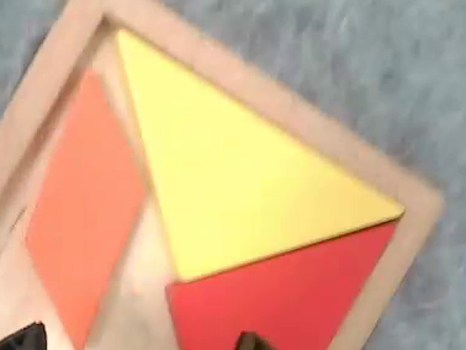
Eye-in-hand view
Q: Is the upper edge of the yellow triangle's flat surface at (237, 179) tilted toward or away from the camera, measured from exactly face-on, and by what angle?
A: 6° away.
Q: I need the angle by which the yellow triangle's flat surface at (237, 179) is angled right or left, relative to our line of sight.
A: 22° right.
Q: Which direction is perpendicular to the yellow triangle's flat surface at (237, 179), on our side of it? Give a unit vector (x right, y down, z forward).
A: [0.37, -0.11, -0.92]
